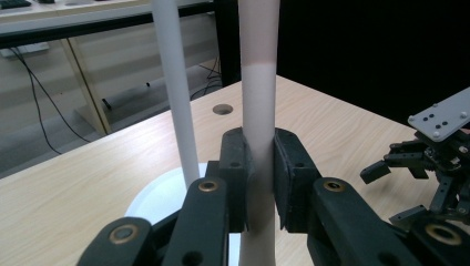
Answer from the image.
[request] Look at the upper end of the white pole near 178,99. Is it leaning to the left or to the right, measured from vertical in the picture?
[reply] To the left
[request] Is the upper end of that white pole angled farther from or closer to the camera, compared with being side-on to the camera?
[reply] Closer to the camera
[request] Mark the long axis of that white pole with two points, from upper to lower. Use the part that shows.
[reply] 163,0 and 193,186
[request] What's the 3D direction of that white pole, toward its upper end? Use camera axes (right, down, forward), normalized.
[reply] (-0.01, -0.81, -0.59)
